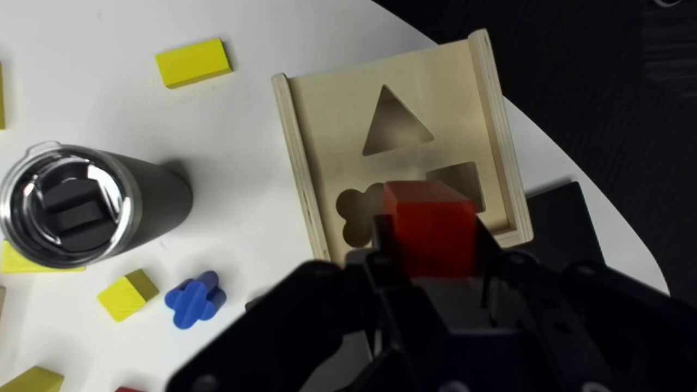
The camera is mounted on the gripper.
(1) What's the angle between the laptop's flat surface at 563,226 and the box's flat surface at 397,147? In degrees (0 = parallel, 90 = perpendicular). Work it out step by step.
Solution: Normal (right, down, forward): x=0.06, y=0.03, z=-1.00
Other normal: x=0.11, y=0.01, z=-0.99
Result: 3 degrees
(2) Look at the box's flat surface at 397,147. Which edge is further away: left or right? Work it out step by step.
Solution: Normal (right, down, forward): x=0.11, y=0.01, z=-0.99
Result: right
